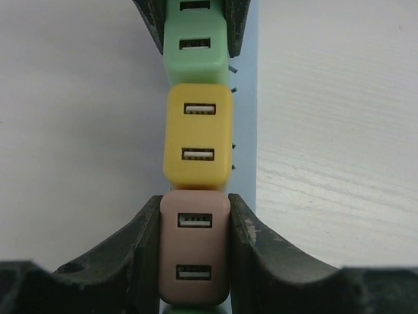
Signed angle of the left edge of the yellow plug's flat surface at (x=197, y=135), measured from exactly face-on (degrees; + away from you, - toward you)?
3
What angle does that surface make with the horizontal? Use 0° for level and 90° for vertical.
4°.
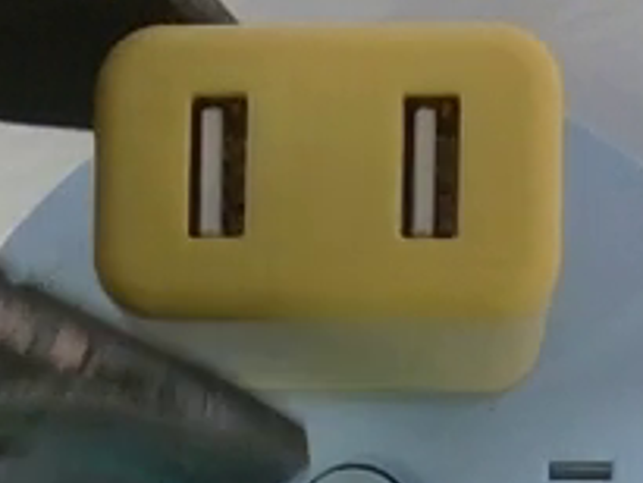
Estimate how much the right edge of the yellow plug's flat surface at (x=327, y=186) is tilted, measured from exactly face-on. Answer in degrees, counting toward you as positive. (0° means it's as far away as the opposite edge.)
4
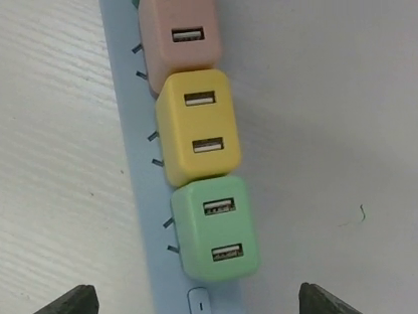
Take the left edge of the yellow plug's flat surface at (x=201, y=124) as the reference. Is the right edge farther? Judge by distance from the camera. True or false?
True.
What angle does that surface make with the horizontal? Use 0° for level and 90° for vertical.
7°.
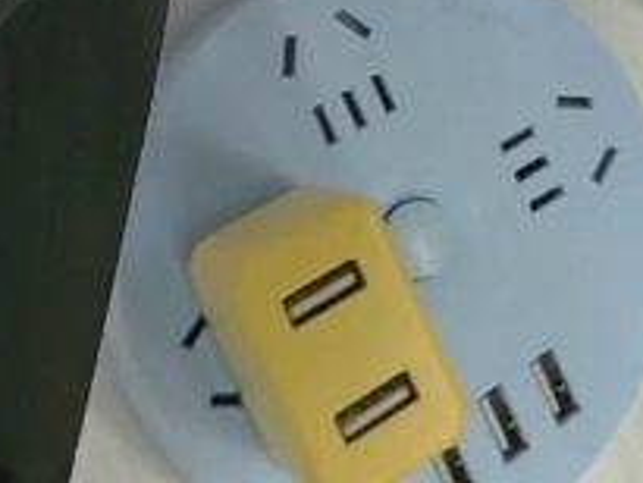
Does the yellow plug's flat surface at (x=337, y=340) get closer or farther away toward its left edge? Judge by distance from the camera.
Closer.
